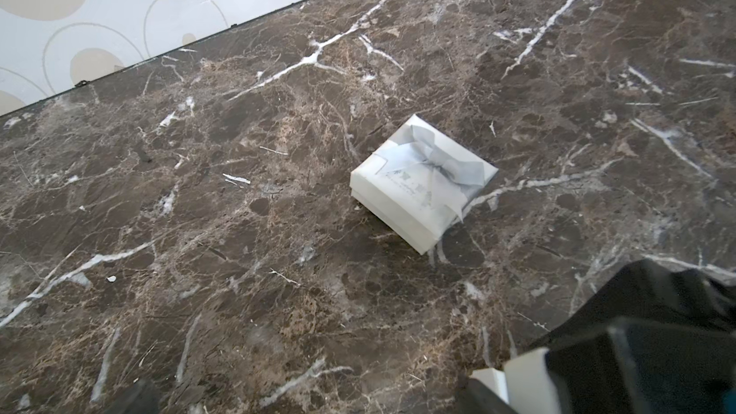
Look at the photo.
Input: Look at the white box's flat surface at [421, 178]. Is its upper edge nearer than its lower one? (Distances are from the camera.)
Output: no
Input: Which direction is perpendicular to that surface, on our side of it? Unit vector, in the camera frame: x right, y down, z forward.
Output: [0.08, -0.46, -0.88]
